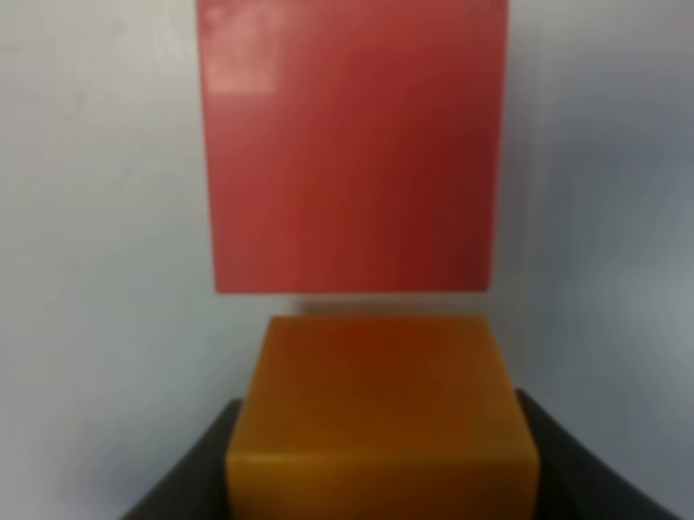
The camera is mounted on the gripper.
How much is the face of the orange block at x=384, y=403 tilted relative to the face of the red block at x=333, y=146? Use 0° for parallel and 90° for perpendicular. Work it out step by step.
Normal (right, down, forward): (0.00, -0.89, -0.45)
Other normal: (0.01, 0.28, -0.96)
Result: 79 deg

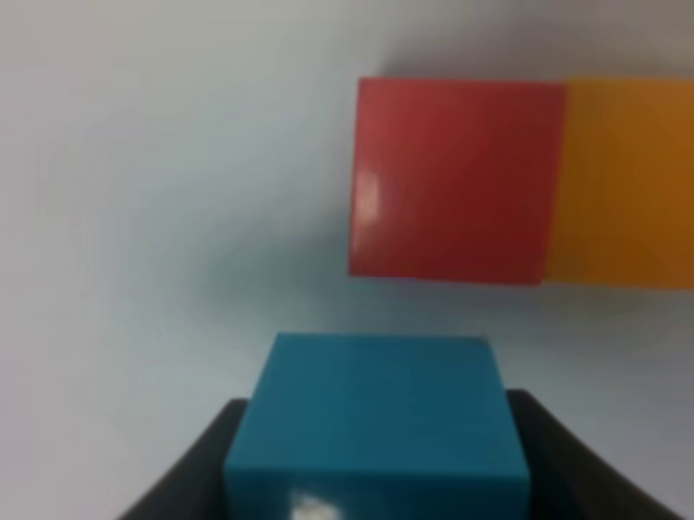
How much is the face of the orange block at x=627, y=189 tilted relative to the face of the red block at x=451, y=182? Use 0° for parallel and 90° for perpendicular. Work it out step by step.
Normal (right, down, forward): (-0.15, 0.20, -0.97)
Other normal: (-0.12, 0.18, -0.98)
Result: 2 deg

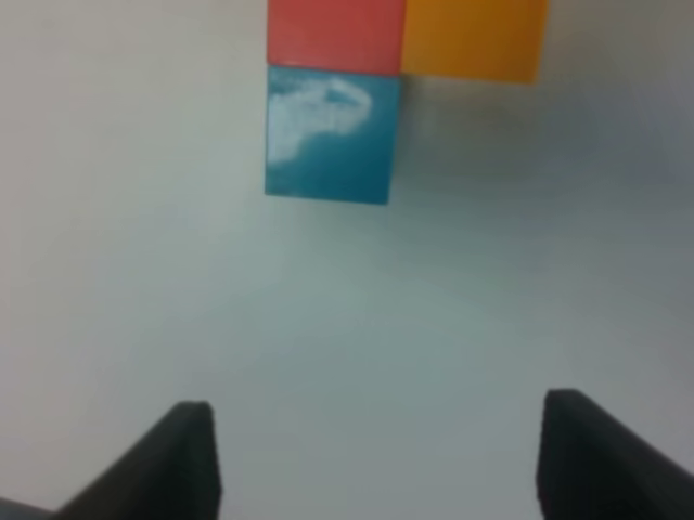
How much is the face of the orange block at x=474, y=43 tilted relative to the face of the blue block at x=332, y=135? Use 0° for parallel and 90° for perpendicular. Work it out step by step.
Normal (right, down, forward): (-0.07, 0.32, -0.95)
Other normal: (-0.05, 0.31, -0.95)
Result: 1 deg

